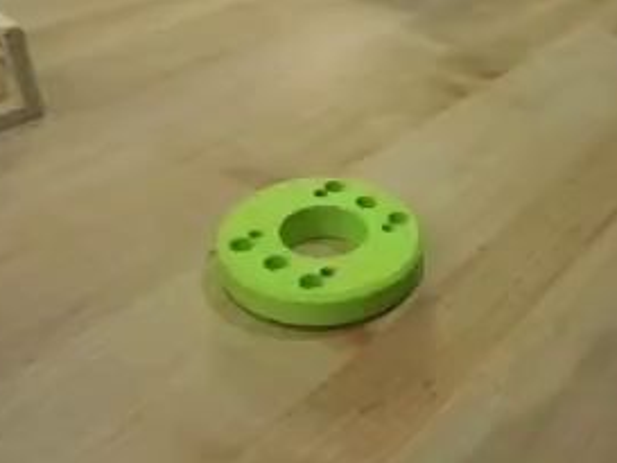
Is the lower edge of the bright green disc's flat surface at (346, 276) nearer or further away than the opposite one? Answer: Nearer
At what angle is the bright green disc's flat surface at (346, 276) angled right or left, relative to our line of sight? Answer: Left by 2 degrees
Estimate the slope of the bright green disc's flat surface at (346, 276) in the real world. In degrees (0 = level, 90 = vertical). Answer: 1 degree
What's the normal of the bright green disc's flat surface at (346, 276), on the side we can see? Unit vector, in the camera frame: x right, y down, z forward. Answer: x=-0.04, y=-0.77, z=-0.64
